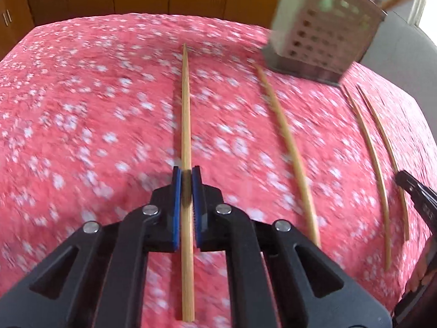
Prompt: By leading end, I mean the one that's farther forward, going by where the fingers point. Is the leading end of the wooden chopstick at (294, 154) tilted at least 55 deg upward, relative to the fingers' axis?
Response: No.

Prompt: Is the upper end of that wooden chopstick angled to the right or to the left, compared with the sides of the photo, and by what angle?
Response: To the left by 18 deg.

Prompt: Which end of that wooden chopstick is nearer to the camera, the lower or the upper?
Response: The lower end.

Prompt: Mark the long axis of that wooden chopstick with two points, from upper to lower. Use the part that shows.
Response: (255, 63) and (315, 249)

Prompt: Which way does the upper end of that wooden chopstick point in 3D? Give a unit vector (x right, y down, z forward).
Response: (-0.13, -0.91, 0.40)

